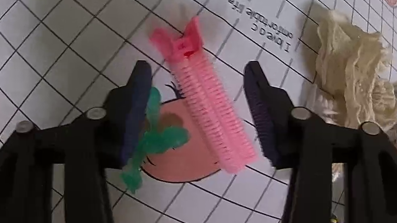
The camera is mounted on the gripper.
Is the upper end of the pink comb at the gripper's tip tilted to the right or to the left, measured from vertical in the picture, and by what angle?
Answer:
to the left by 27 deg
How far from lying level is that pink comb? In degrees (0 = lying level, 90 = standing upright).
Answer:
5 deg
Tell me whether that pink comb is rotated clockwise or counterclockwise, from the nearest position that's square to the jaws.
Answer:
counterclockwise
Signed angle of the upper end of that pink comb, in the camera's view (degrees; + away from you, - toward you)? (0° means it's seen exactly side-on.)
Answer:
3
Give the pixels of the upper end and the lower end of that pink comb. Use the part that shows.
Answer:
[169, 23] and [243, 168]
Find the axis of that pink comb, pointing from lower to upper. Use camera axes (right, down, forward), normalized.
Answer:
x=-0.44, y=-0.90, z=0.00
